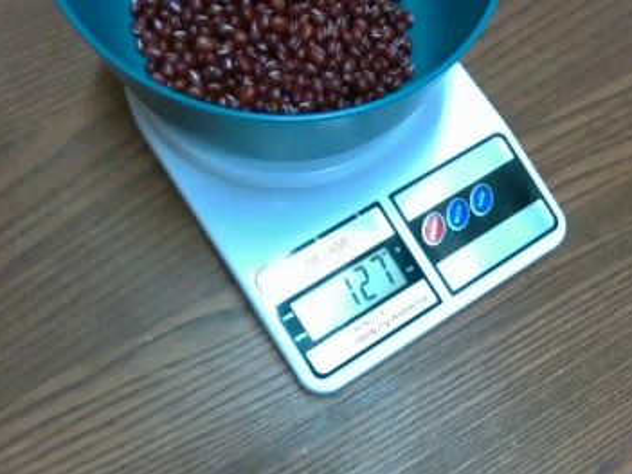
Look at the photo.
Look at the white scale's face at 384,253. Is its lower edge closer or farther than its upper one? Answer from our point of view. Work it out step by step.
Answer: Normal (right, down, forward): x=0.09, y=-0.28, z=-0.96
Result: closer
